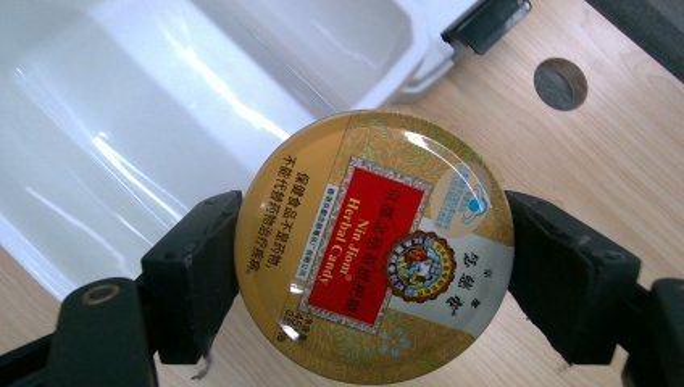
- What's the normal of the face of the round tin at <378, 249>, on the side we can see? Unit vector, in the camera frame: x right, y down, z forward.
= [0.02, 0.09, -1.00]
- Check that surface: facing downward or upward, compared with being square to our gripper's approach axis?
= up
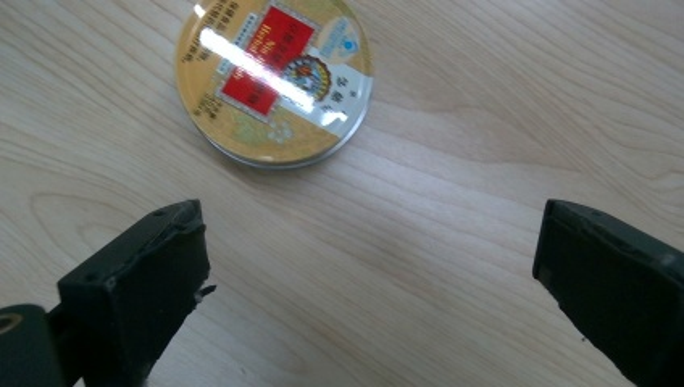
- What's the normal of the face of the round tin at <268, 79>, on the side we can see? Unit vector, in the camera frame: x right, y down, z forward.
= [0.10, -0.05, -0.99]
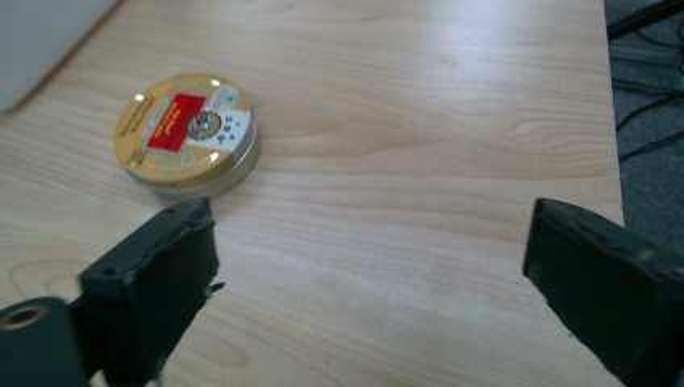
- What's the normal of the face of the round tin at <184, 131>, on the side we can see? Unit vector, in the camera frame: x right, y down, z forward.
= [-0.04, -0.46, -0.89]
